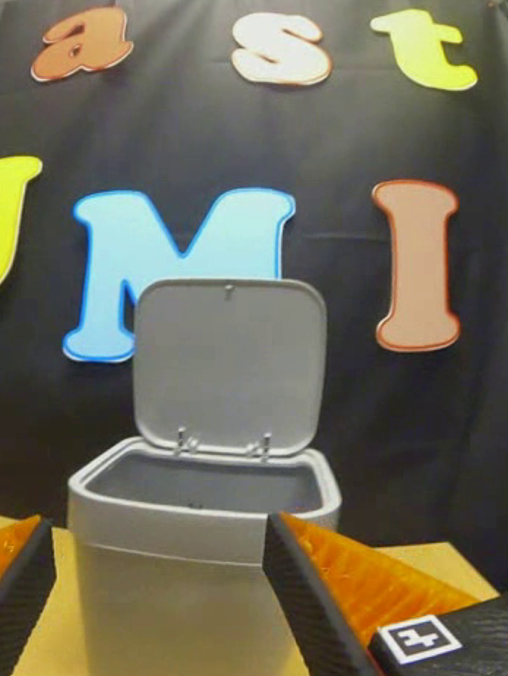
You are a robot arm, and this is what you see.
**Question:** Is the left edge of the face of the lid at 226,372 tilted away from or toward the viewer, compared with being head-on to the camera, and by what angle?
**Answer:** 5° away

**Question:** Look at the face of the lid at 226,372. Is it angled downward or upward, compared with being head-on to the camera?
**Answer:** down

